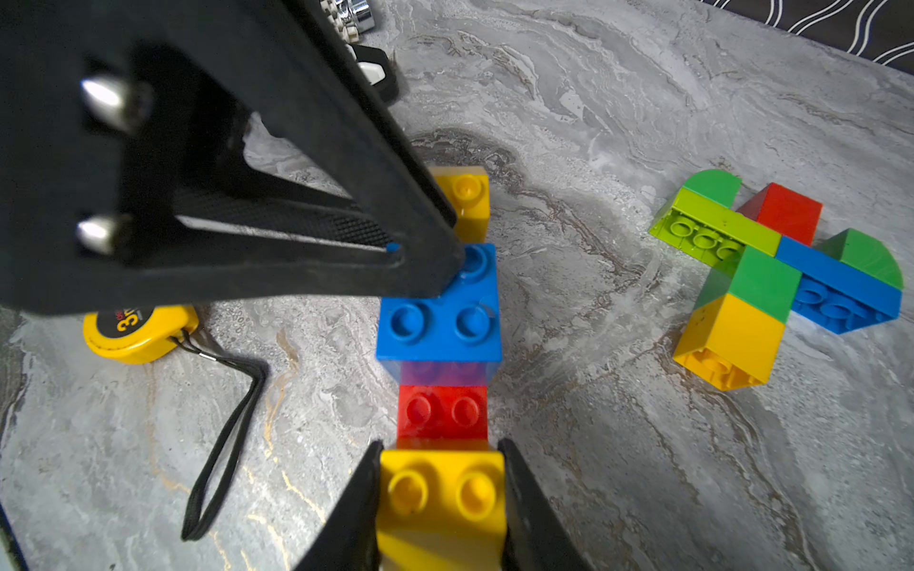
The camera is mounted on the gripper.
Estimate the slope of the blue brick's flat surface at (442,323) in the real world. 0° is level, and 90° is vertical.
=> 4°
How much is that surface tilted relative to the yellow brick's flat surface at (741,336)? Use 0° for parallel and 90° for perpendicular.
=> 5°
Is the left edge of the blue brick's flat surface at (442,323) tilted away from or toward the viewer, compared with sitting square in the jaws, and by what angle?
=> 2° toward the viewer
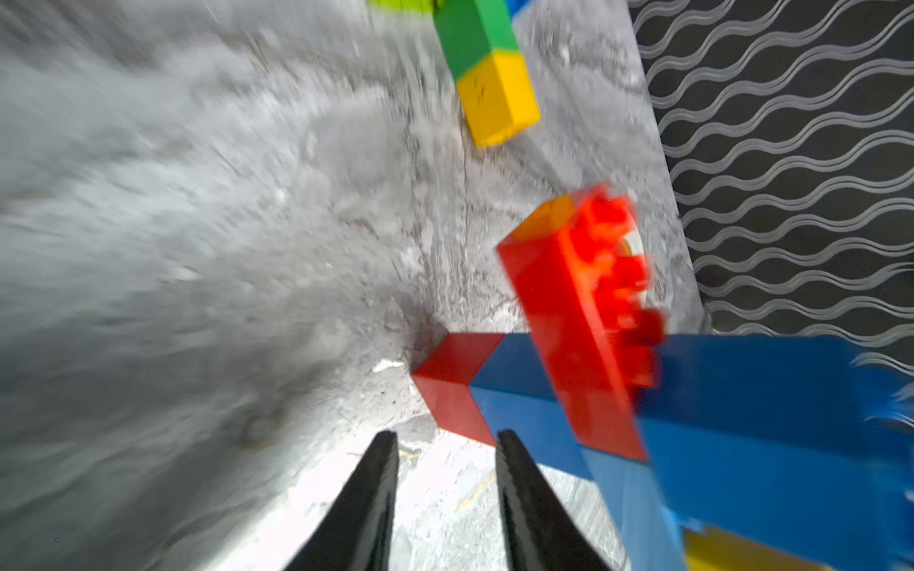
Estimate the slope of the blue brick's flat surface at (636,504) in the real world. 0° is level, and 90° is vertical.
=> 90°
